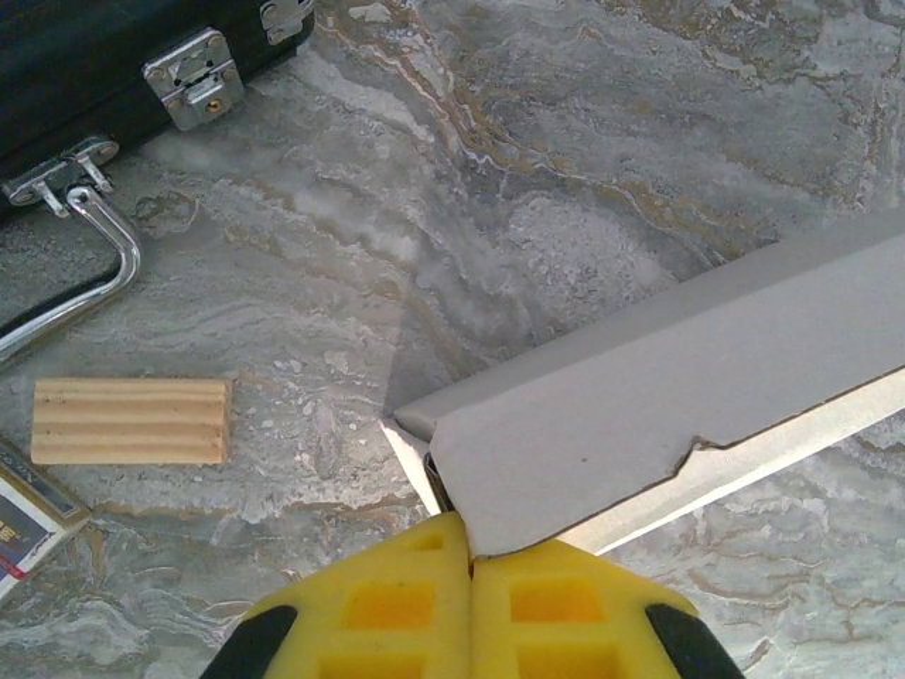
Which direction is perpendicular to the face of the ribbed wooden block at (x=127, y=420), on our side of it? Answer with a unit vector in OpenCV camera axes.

(0.19, -0.05, -0.98)

